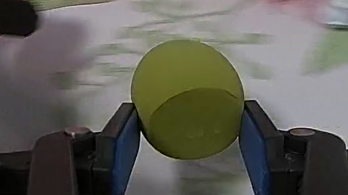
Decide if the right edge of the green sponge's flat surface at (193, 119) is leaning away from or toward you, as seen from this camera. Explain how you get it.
Normal (right, down, forward): (0.12, 0.55, -0.83)
Result: away
